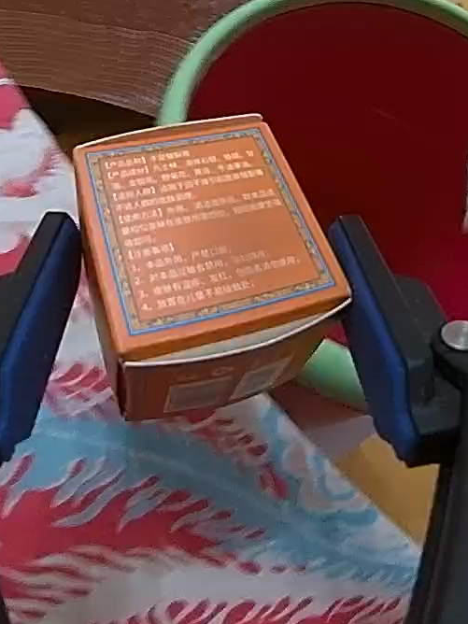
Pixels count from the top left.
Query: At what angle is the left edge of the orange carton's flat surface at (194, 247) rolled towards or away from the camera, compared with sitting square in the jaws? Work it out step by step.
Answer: Normal (right, down, forward): [0.06, -0.32, -0.95]
Line between the fingertips: [1.00, -0.01, 0.06]
Result: towards by 1 degree
